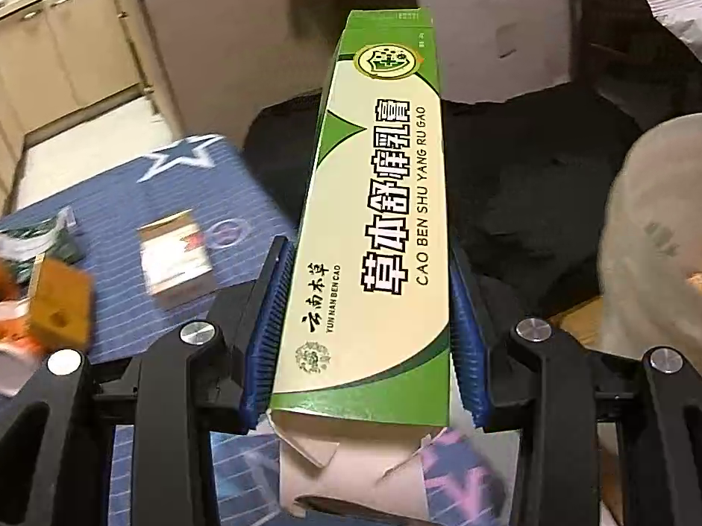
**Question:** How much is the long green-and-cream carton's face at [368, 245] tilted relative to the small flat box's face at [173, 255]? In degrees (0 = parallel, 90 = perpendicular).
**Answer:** 13°

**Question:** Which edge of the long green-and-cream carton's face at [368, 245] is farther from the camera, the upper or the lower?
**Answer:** Upper

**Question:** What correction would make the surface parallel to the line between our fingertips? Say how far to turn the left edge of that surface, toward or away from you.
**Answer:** Turn it toward me by 1°

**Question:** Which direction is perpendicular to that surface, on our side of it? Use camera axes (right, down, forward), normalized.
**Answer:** (-0.02, -0.51, -0.86)

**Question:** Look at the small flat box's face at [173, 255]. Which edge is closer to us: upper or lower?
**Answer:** Lower

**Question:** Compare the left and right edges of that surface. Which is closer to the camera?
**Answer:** Right

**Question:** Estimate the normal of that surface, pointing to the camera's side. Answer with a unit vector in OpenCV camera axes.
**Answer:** (-0.16, -0.64, -0.75)

